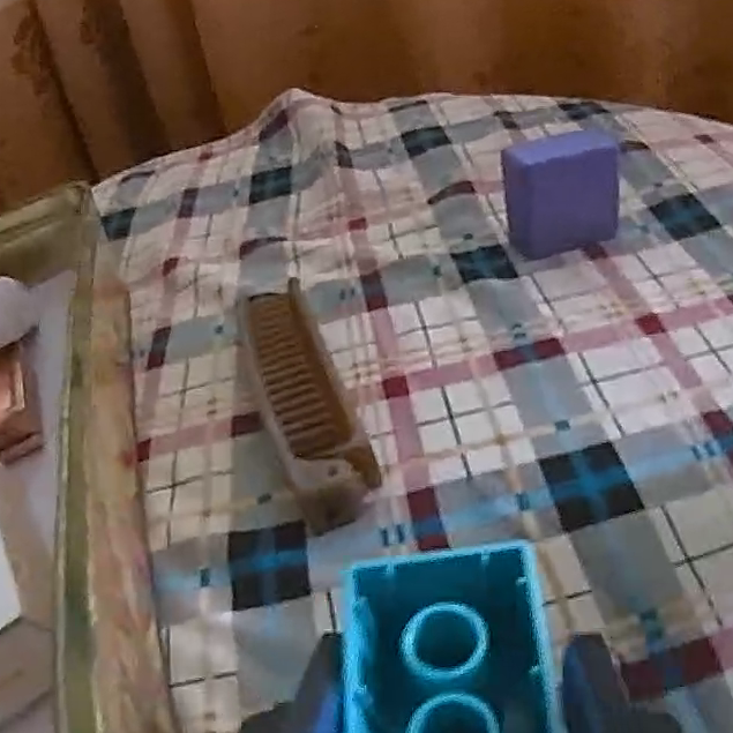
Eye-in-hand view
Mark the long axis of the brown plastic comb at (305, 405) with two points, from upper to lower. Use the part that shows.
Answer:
(262, 288) and (350, 522)
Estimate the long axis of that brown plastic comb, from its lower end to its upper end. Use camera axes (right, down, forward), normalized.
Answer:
(-0.29, -0.55, 0.78)
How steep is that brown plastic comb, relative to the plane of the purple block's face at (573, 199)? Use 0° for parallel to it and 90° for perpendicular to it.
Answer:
86 degrees
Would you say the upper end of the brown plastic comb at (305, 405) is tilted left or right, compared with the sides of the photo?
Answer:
left
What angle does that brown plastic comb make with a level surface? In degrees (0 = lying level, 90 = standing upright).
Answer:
1 degree
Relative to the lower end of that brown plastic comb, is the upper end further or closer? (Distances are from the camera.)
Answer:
further
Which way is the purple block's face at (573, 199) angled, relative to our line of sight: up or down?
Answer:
down
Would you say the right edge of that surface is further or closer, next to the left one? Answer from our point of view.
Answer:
further
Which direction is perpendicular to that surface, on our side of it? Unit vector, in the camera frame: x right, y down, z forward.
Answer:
(0.23, 0.53, -0.82)
